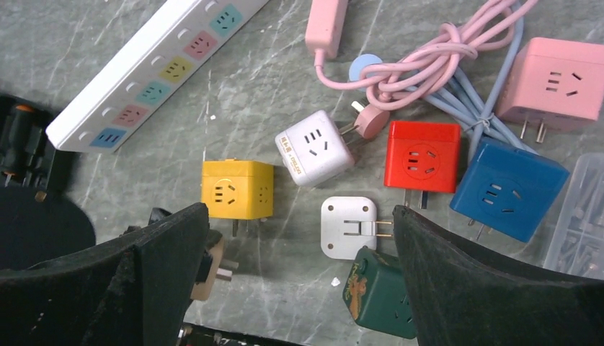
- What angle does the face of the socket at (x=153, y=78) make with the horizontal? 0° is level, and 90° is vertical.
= 88 degrees
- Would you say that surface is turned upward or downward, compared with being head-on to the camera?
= down
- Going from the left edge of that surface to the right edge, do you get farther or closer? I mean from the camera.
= farther
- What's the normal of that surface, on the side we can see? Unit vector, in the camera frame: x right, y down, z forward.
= [0.60, 0.78, -0.18]
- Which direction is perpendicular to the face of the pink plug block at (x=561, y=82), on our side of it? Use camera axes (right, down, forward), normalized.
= [-0.29, -0.05, -0.96]
